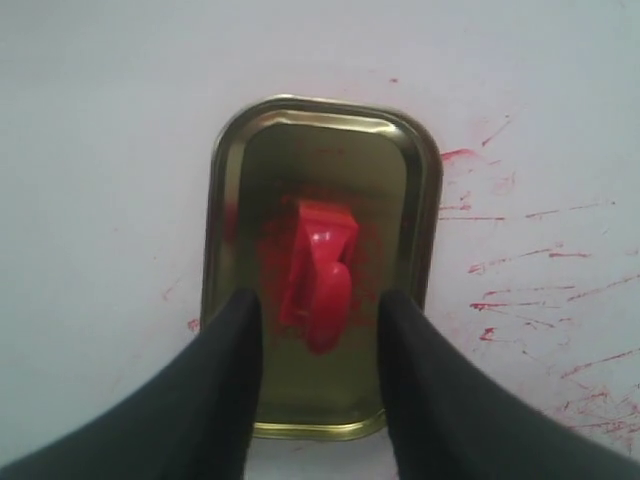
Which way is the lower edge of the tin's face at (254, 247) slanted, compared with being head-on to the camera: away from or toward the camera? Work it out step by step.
Normal (right, down, forward): [0.08, 0.22, -0.97]
Result: away
